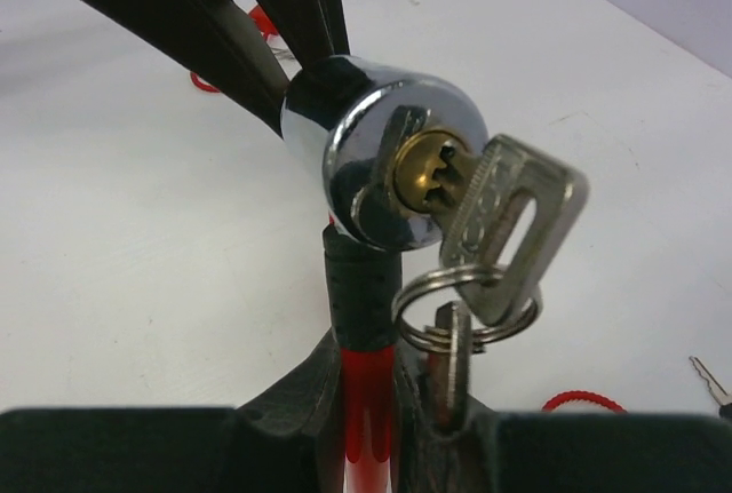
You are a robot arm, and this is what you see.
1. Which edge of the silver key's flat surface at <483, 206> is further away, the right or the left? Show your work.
Normal (right, down, forward): [-0.77, -0.01, -0.63]
Result: Left
